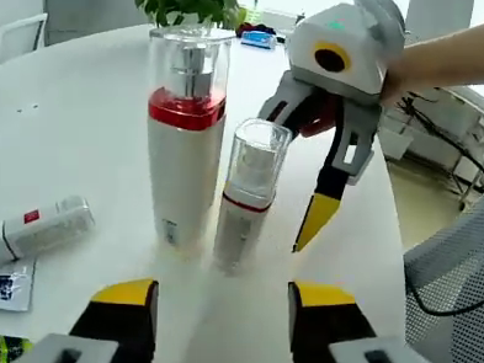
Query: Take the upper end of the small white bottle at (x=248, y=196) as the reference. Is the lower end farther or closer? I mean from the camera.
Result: Farther.
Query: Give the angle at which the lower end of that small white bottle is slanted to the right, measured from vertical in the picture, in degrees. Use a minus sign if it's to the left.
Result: -14
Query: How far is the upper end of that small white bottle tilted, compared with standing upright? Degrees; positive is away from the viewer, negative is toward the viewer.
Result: 5
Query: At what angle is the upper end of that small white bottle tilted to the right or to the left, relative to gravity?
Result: 0 deg.
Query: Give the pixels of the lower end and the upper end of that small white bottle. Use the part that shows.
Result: (x=227, y=271) and (x=266, y=121)
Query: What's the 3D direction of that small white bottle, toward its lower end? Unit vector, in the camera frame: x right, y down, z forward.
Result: [-0.18, 0.80, 0.57]
